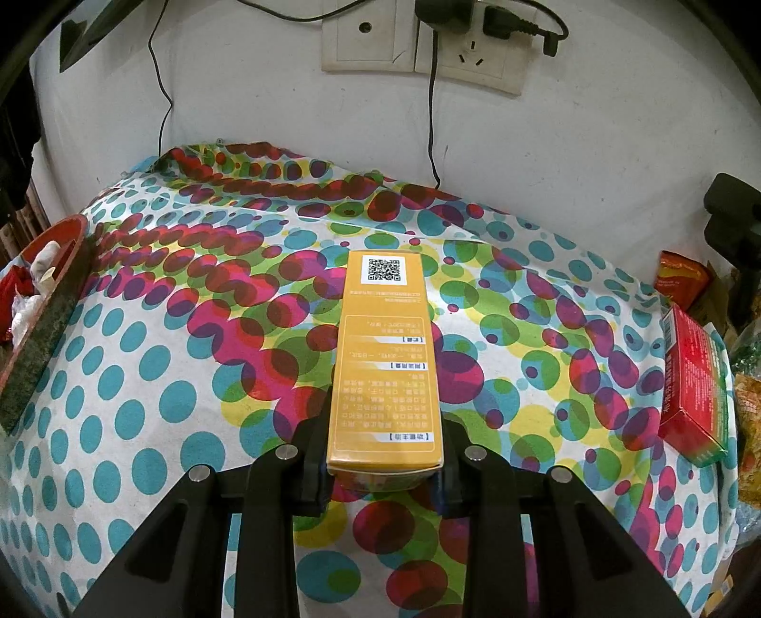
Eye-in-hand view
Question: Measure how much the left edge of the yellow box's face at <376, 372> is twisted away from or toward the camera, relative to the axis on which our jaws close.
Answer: toward the camera by 1 degree

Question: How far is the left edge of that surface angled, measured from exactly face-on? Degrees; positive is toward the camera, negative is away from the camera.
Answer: 1

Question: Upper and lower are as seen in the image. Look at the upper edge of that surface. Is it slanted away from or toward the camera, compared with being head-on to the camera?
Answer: away from the camera

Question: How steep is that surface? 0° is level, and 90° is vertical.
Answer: 1 degree

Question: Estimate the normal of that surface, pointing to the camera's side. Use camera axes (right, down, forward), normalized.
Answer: [0.03, -0.66, -0.75]

